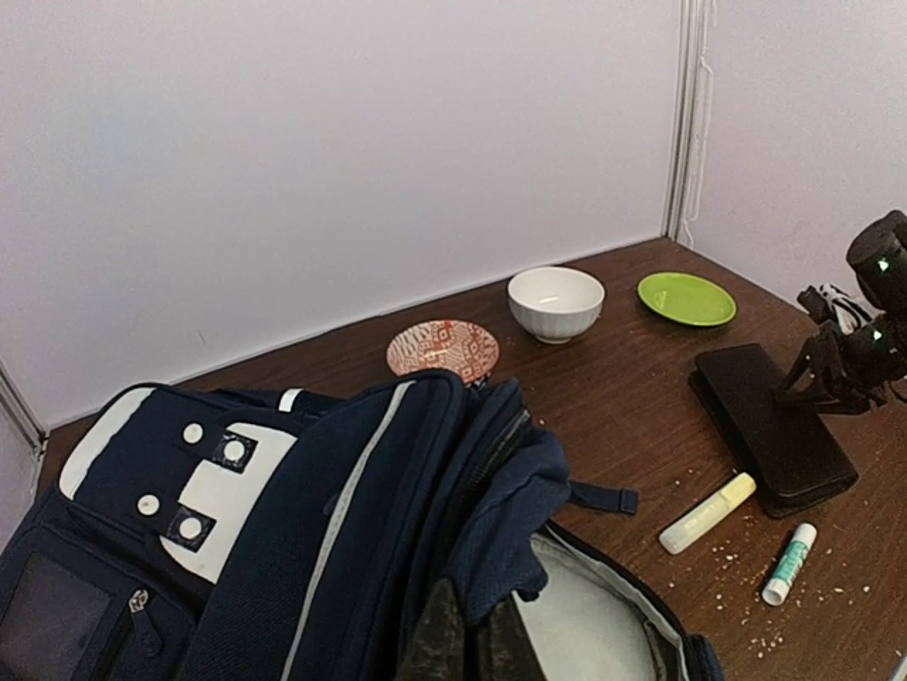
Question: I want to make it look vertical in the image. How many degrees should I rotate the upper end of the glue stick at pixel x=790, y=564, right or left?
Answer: turn it 28° left

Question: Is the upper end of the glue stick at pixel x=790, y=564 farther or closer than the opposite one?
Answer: farther

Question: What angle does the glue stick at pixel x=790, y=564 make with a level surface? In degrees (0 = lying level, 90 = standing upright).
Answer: 0°

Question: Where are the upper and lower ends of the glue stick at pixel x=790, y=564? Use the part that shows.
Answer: x=810, y=524 and x=768, y=603

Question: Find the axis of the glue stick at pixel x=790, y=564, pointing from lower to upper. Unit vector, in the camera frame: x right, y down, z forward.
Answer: x=0.78, y=-0.40, z=0.49

